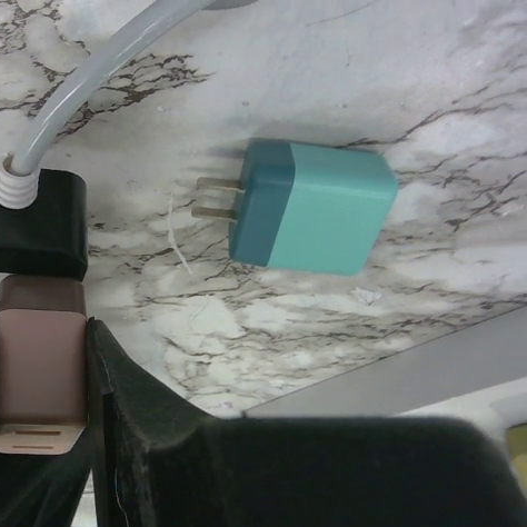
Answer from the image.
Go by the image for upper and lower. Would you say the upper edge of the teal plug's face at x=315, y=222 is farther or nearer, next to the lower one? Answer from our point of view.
Nearer.
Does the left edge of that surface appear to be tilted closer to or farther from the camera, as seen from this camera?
Closer.
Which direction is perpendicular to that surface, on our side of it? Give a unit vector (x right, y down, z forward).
(0.08, 0.62, -0.78)
